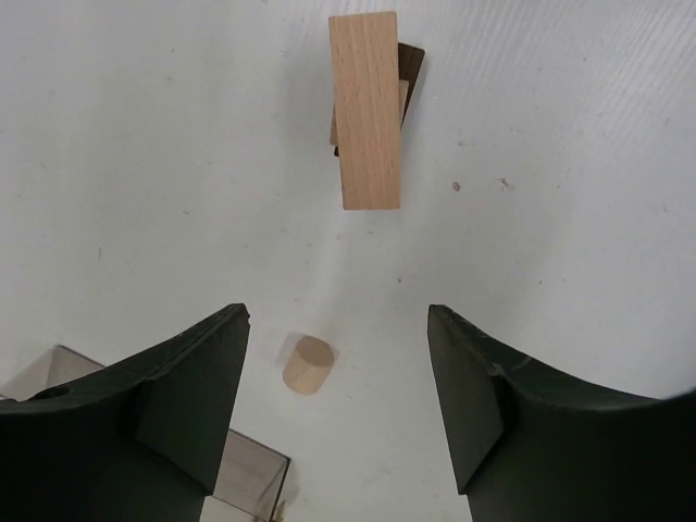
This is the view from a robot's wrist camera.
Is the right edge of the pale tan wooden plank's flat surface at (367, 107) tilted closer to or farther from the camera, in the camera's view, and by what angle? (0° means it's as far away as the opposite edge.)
Closer to the camera by 7 degrees

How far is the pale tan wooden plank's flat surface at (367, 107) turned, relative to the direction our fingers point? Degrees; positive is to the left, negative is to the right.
10

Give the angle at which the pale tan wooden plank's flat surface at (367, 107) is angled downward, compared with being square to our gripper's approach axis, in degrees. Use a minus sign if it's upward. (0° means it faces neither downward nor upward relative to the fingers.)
-24

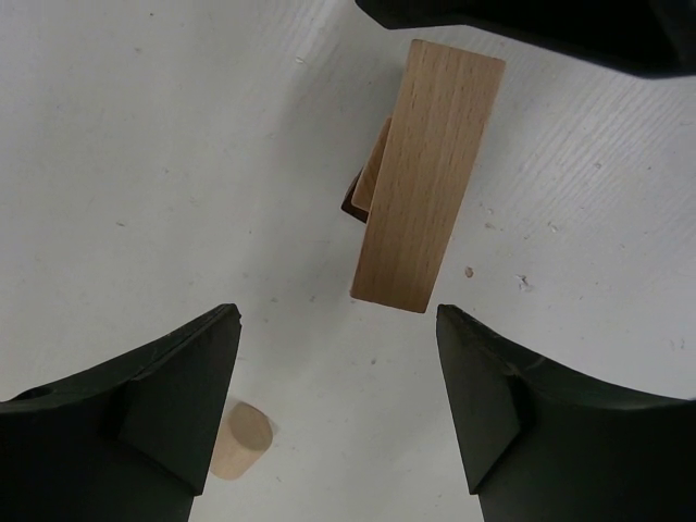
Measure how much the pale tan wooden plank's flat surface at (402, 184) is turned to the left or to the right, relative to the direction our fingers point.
To the left by 4 degrees

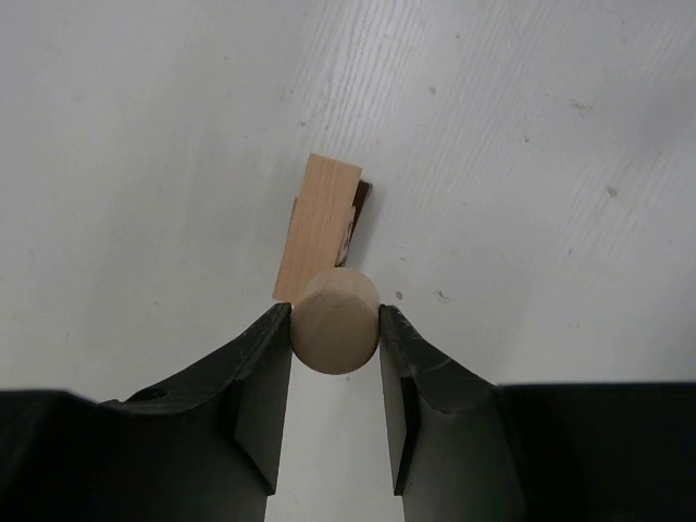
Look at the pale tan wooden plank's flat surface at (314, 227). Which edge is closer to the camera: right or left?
The right edge

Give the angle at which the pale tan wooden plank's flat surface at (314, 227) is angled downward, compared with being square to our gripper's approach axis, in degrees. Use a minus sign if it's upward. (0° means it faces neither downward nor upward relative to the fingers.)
-40

